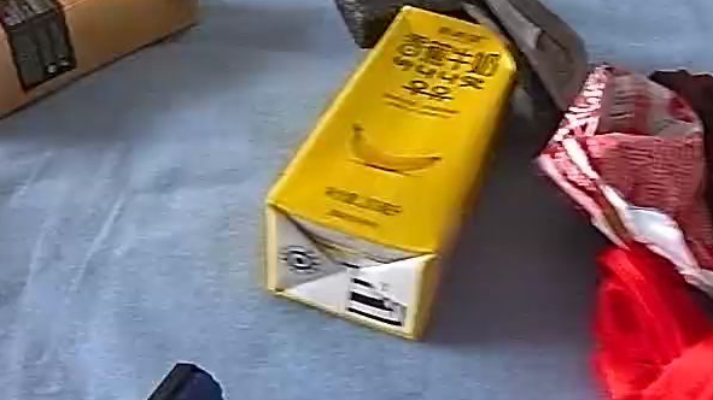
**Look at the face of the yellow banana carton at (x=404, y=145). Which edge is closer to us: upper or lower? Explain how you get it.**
Normal (right, down, forward): x=0.02, y=-0.73, z=-0.68
Result: The lower edge

